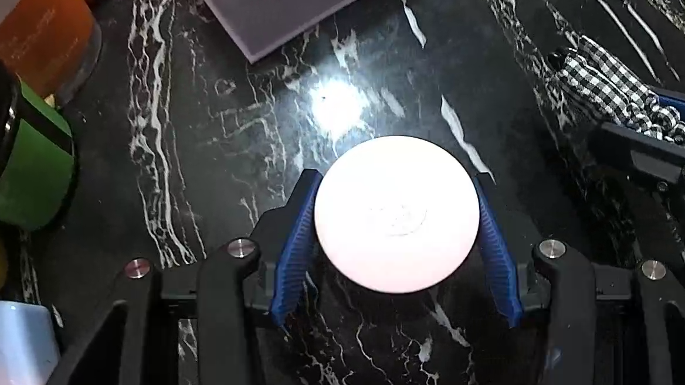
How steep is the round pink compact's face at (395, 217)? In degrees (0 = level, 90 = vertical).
6°

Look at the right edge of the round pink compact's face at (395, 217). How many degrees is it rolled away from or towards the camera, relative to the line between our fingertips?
1° away

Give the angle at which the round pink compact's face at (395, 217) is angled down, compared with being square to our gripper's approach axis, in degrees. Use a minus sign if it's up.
-42

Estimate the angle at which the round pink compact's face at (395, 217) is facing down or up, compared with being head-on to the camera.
6° up

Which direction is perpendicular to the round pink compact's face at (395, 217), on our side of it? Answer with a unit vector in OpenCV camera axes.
[-0.10, -0.18, -0.98]

